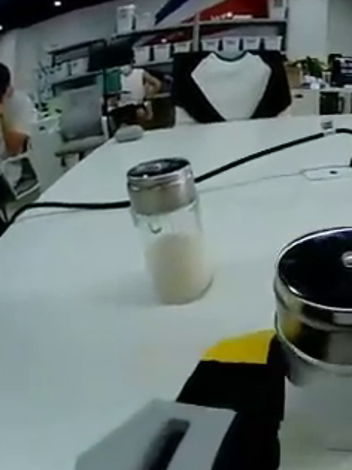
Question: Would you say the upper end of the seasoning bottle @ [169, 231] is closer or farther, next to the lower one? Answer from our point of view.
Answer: Closer

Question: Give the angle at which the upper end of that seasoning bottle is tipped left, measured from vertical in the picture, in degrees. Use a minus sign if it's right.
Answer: 13

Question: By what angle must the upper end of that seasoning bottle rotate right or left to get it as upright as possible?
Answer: 0°

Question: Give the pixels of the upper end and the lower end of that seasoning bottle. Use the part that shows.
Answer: [156, 159] and [189, 301]

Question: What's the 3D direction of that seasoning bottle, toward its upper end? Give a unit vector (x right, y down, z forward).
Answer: [-0.21, -0.89, -0.41]

